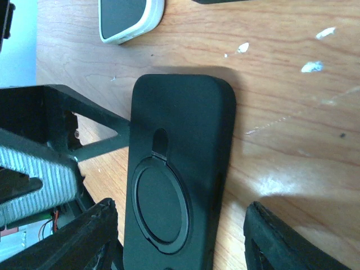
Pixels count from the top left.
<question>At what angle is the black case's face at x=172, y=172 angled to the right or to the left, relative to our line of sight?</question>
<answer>50 degrees to the left.</answer>
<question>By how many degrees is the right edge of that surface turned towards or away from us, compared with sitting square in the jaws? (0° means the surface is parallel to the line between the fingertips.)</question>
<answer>46 degrees towards us.</answer>
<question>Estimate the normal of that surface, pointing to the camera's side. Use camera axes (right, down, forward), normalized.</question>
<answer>[-0.73, 0.05, -0.68]</answer>
